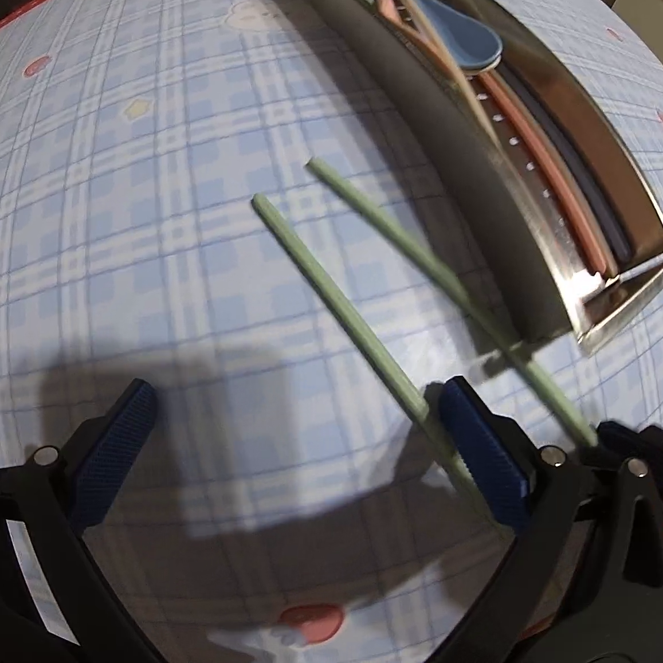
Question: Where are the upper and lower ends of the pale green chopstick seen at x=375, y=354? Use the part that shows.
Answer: x=255, y=194 and x=489, y=513

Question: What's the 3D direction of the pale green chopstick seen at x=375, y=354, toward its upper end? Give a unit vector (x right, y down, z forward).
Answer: x=-0.59, y=-0.80, z=0.07

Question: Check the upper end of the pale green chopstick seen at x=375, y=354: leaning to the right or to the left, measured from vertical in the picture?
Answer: left

